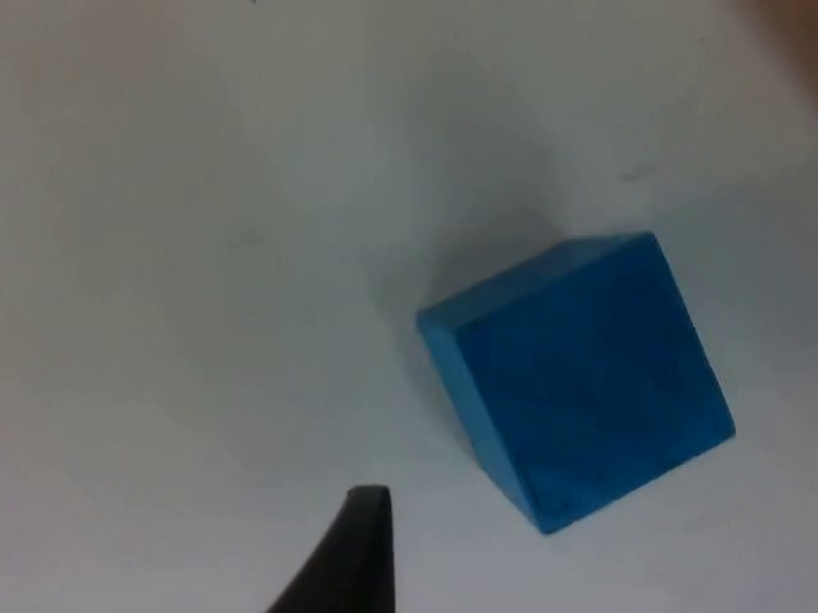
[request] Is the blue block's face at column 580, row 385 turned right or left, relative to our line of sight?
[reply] right
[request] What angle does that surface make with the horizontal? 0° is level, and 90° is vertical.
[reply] 2°
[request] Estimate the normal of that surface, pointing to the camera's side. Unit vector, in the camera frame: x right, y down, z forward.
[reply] (0.13, 0.02, -0.99)
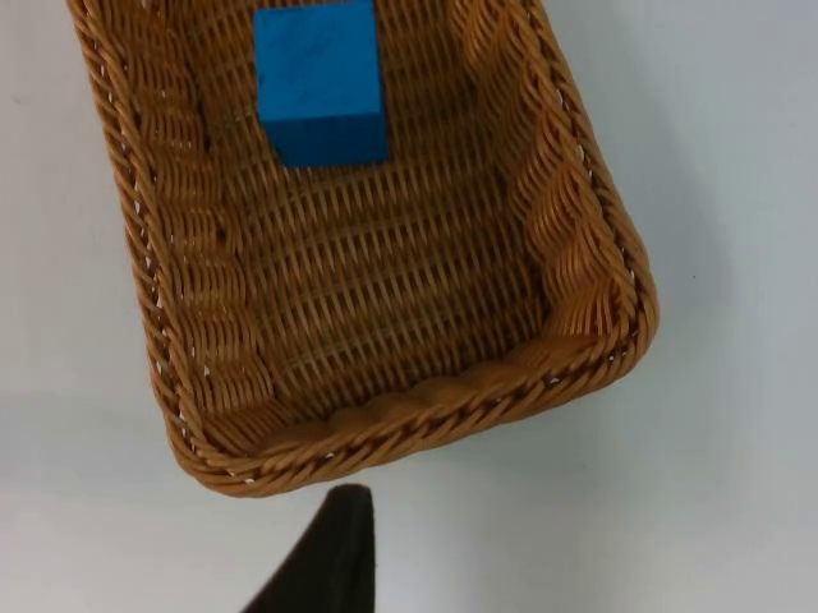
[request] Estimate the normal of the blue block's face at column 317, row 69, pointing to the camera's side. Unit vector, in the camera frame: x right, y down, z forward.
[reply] (-0.05, -0.24, -0.97)
